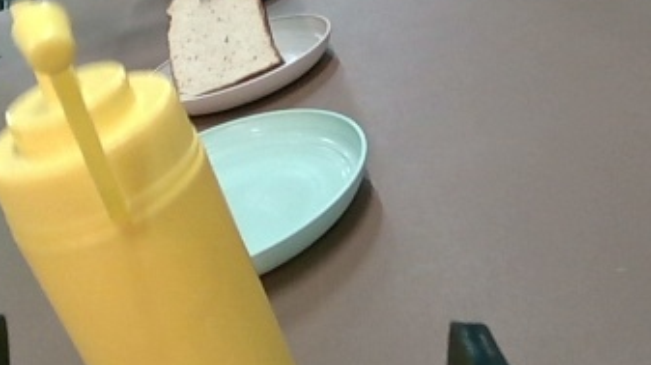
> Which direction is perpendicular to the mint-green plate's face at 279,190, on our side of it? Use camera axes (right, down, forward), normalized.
x=-0.32, y=-0.82, z=-0.48
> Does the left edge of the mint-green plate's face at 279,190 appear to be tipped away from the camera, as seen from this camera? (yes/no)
Yes
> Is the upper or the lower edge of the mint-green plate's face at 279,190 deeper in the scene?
The upper edge
